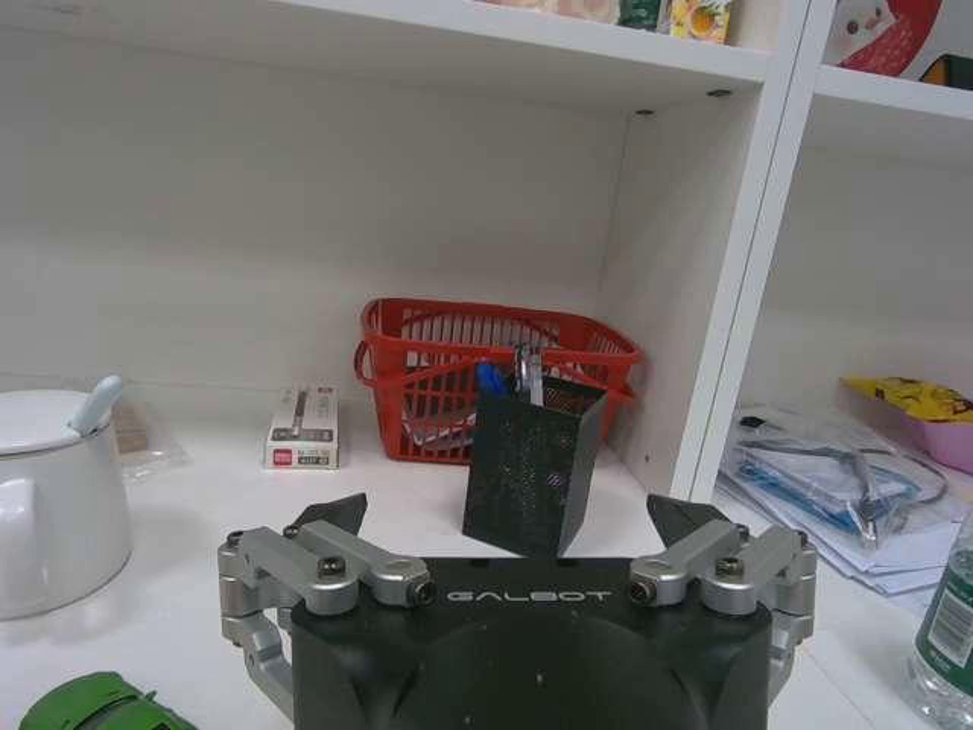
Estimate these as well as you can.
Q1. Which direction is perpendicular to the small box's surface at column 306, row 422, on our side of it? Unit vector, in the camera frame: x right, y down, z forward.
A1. (0.11, -0.95, -0.29)

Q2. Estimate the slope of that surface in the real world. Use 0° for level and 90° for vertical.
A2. 1 degree

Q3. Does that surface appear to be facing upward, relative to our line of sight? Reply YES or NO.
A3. YES

